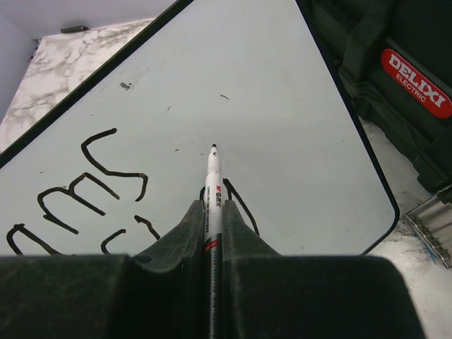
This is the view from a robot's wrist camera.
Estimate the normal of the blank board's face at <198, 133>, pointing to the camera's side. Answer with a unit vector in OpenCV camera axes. [0.29, 0.40, -0.87]
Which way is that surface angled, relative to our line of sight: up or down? down
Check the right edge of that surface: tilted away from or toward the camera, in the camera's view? away
